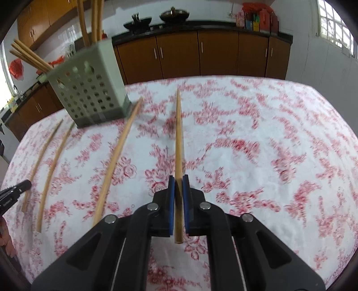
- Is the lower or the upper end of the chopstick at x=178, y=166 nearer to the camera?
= Lower
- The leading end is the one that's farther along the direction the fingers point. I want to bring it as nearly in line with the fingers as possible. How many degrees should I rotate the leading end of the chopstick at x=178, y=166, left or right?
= 0 deg
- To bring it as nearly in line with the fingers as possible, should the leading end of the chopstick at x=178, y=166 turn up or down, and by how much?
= Turn it down by 33 deg
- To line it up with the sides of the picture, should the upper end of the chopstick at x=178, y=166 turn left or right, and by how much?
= 0 deg
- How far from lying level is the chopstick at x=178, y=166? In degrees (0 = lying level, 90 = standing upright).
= 1 deg
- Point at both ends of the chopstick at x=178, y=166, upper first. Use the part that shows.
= x=178, y=89 and x=178, y=243
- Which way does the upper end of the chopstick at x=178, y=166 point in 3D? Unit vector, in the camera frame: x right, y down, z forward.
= (0.00, -0.74, 0.68)
